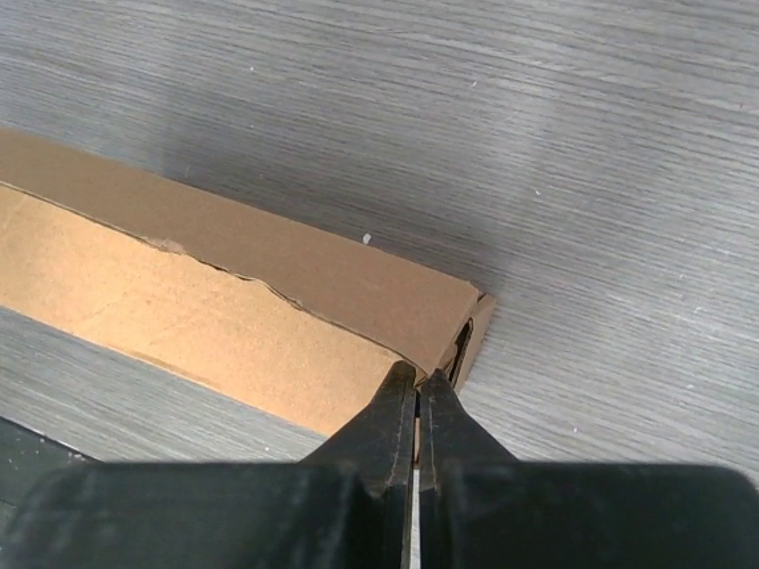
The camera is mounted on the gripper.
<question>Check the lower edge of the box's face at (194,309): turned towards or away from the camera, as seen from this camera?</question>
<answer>Away</answer>
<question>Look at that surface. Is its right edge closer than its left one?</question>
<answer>Yep</answer>
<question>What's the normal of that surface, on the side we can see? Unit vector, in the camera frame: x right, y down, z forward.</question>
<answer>x=-0.30, y=0.20, z=-0.93</answer>
